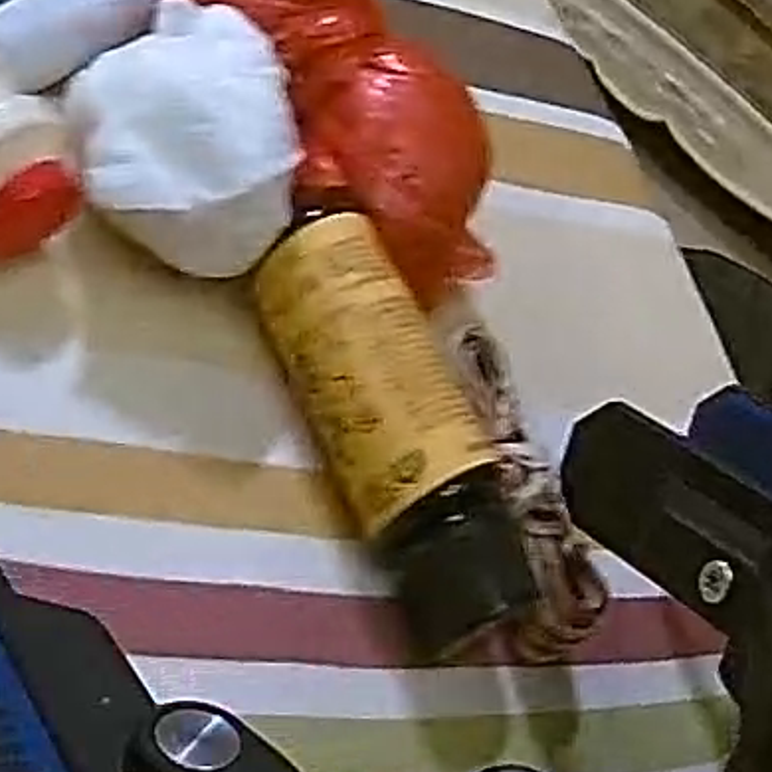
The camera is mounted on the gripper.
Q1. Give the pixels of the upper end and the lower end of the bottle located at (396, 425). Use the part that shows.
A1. (285, 215) and (490, 642)

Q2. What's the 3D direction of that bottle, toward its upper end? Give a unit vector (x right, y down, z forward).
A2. x=-0.48, y=-0.83, z=0.27

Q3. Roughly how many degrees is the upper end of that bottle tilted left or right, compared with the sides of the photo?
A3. Left by 26 deg.

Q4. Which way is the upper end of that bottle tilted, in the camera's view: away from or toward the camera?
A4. Away from the camera.

